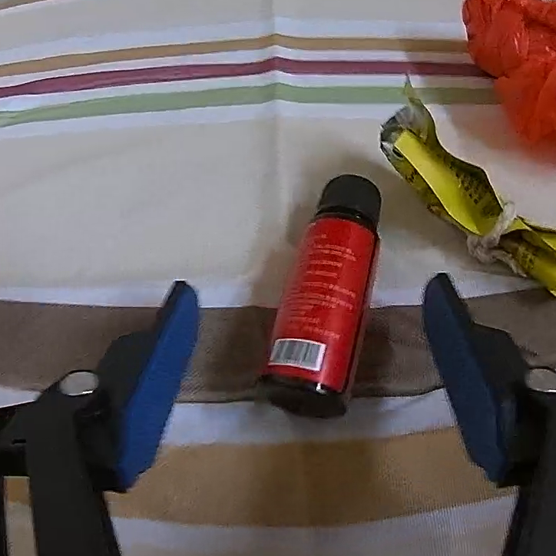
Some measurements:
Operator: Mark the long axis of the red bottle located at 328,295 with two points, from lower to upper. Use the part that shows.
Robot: 300,414 and 354,175
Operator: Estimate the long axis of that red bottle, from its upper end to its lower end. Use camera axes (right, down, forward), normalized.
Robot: (-0.25, 0.81, -0.52)
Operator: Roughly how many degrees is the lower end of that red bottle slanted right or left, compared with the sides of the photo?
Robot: left by 13 degrees
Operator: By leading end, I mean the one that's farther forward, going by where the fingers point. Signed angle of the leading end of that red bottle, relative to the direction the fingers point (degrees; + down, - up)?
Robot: -29
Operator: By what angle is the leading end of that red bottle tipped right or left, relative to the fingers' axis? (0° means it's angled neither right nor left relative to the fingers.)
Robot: right by 14 degrees
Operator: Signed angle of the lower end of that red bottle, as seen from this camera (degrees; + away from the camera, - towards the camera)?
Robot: -33
